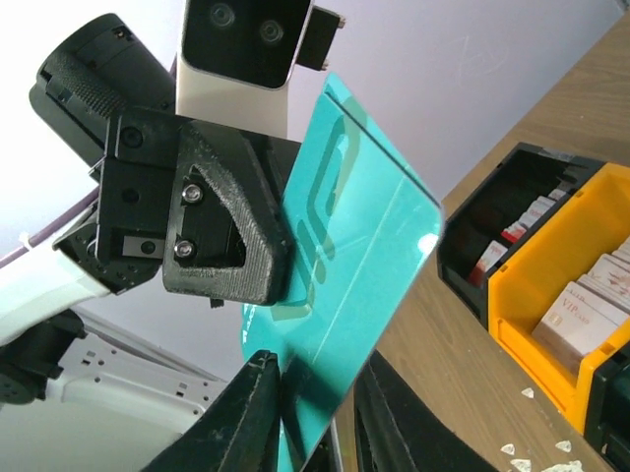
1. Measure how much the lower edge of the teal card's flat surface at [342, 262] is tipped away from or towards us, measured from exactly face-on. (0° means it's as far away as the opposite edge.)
3 degrees towards
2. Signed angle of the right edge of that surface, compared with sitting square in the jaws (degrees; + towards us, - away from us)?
62
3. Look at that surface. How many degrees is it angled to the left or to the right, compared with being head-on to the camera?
58 degrees left
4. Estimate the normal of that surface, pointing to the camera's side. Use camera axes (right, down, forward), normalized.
[-0.88, -0.06, -0.46]
